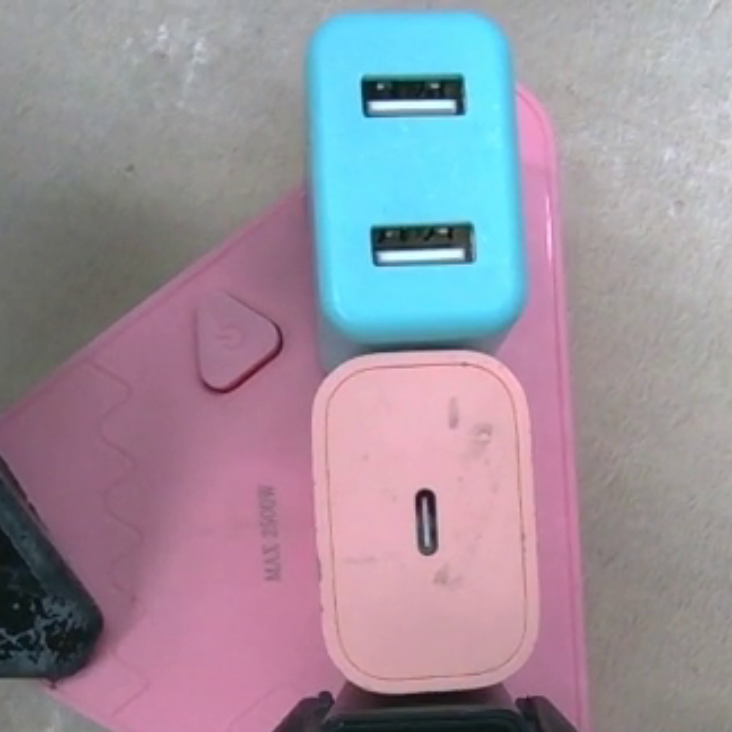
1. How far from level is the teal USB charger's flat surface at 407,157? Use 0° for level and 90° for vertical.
9°
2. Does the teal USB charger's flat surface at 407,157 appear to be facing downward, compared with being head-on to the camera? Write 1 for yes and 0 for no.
0
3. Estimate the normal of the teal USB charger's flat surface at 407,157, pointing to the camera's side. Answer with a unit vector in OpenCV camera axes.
x=-0.01, y=-0.18, z=-0.98
